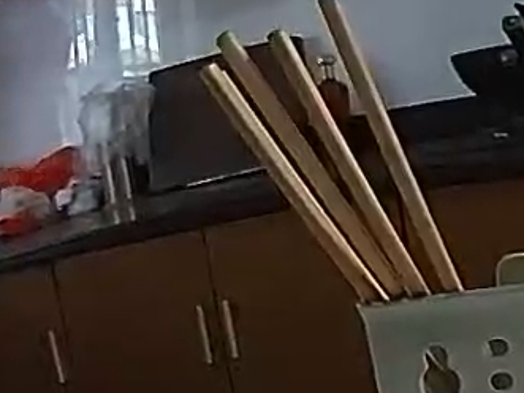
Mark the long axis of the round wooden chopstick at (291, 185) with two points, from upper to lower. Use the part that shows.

(206, 64) and (380, 305)

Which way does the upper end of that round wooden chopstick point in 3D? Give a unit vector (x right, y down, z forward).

(-0.60, -0.78, -0.18)

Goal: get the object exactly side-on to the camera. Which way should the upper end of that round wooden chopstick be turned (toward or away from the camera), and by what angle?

Turn it 11 deg away from the camera

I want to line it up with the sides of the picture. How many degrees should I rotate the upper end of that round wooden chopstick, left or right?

Turn it 36 deg right

